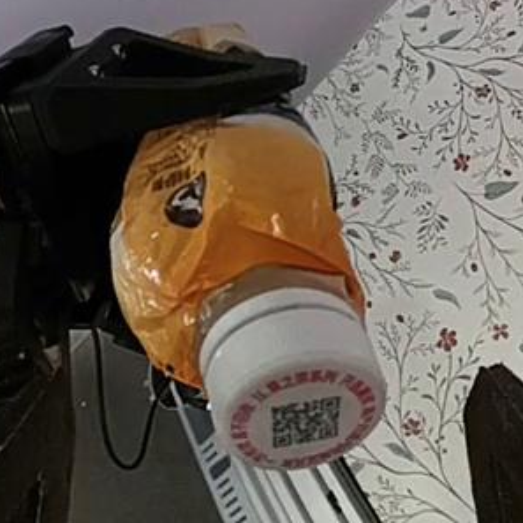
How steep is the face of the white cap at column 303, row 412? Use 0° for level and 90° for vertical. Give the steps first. Normal (right, down, forward): (0.15, 0.54, -0.83)
Up: (-0.64, -0.33, -0.70)
Result: 73°
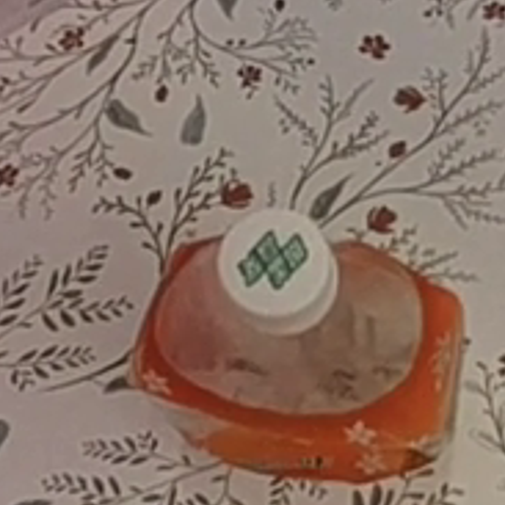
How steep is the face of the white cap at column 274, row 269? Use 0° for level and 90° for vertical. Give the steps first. Normal (right, down, forward): (-0.09, -0.27, -0.96)
Up: (-0.10, -0.44, -0.89)
Result: 10°
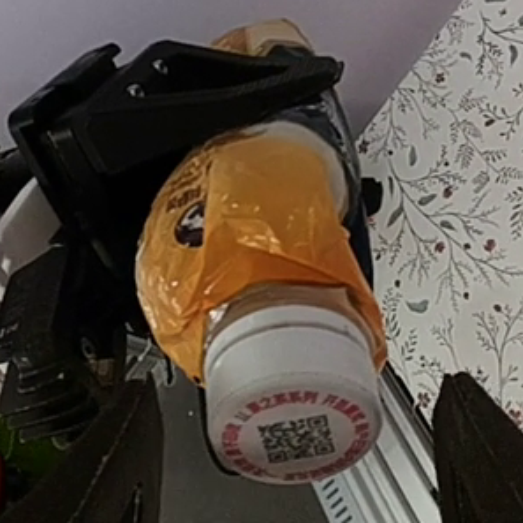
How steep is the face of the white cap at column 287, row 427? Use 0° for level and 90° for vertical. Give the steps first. Normal (right, down, forward): (0.00, 0.55, -0.84)
Up: (-0.77, -0.31, -0.56)
Result: 73°
